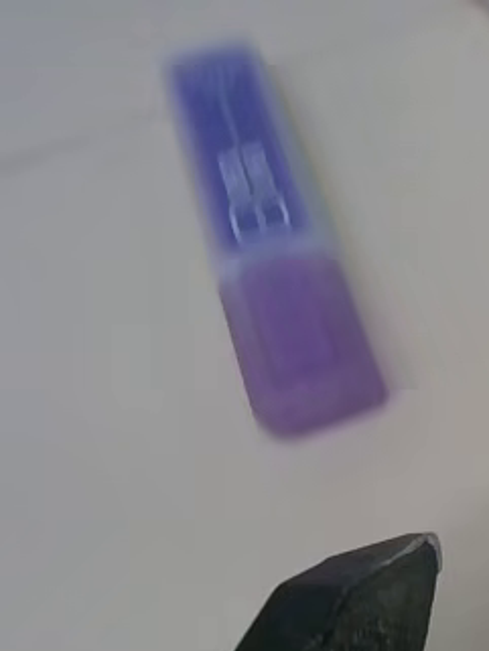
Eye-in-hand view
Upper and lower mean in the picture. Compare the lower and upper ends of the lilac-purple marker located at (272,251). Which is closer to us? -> The lower end.
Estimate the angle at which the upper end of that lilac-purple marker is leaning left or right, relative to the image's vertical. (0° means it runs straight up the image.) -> 17° left.
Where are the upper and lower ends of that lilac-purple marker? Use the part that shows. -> (208,47) and (327,426)
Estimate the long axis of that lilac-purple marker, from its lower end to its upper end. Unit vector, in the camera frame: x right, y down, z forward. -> (-0.17, -0.74, 0.65)
